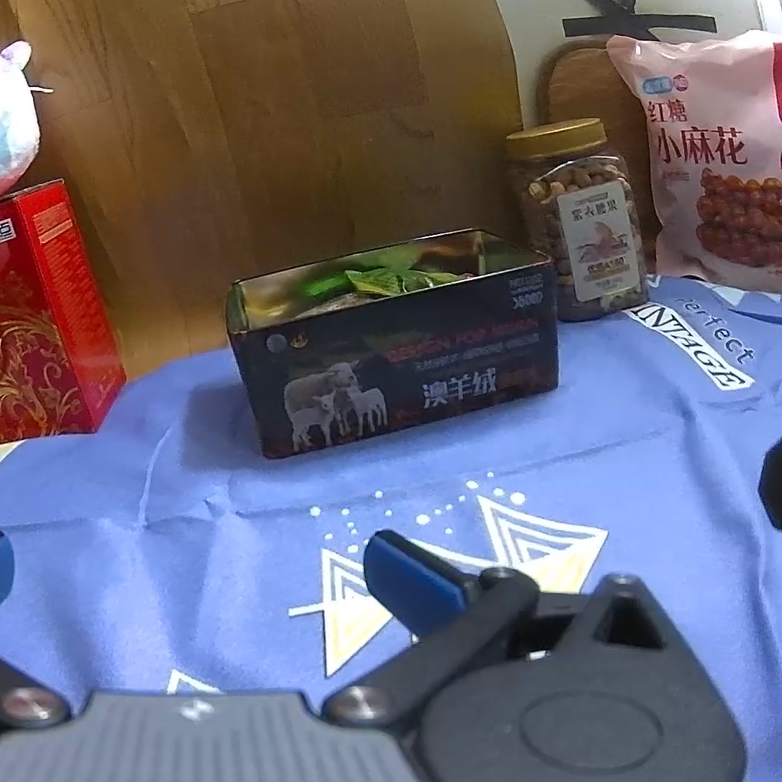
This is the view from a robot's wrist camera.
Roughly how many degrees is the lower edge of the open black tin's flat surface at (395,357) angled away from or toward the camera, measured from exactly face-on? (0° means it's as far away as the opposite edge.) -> away by 20°
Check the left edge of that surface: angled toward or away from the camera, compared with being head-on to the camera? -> toward
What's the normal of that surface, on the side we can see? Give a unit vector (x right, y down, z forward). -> [0.24, 0.39, -0.89]
